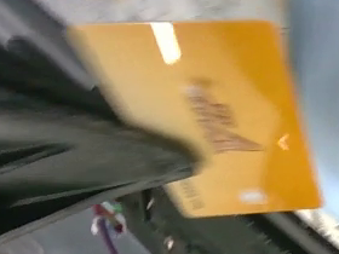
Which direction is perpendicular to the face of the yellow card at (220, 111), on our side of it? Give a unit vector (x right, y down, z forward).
x=-0.18, y=0.64, z=-0.74
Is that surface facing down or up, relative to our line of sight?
down
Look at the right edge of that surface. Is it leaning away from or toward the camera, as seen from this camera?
toward
